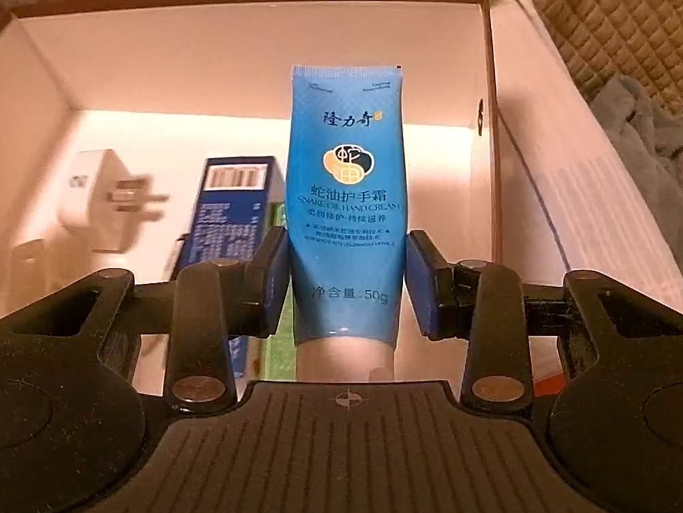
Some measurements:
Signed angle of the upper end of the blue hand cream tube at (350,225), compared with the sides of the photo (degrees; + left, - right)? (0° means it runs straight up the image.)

-1

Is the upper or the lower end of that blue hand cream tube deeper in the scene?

the upper end

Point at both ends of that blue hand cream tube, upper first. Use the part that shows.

(353,66) and (346,382)

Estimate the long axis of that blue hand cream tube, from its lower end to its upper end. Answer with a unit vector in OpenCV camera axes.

[0.03, -0.93, 0.37]

